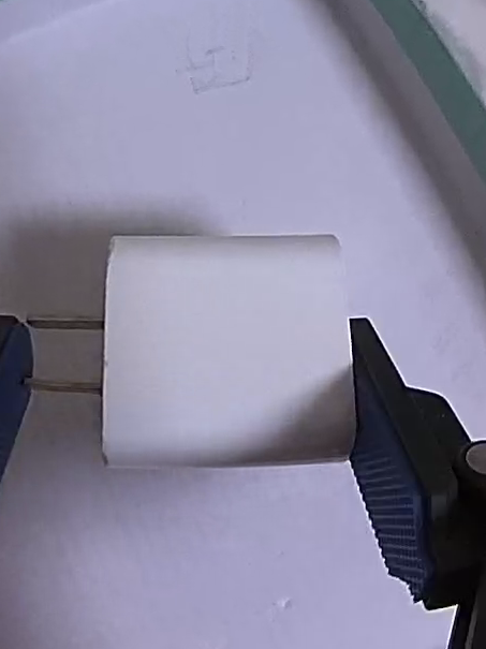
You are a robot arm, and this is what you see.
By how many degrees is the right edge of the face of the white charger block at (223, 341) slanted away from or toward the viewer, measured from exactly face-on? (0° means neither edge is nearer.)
away from the viewer by 3°

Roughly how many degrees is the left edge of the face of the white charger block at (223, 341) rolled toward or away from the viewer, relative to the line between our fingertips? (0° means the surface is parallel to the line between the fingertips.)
away from the viewer by 1°

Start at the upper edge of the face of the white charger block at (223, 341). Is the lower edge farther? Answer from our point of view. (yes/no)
no

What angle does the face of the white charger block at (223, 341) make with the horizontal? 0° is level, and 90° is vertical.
8°

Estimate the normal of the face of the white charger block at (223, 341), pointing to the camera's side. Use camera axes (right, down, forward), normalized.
x=0.08, y=-0.28, z=-0.96

